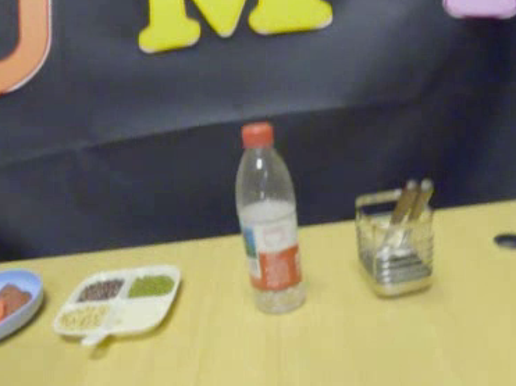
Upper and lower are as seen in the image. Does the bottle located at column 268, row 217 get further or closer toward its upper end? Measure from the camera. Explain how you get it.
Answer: Ends: upper column 257, row 122; lower column 282, row 313
Axis, lower to upper (right, down, forward): [-0.11, -0.97, -0.20]
Result: closer
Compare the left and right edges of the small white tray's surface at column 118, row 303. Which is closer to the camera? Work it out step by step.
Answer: Normal (right, down, forward): [-0.12, -0.94, -0.33]
Result: the right edge
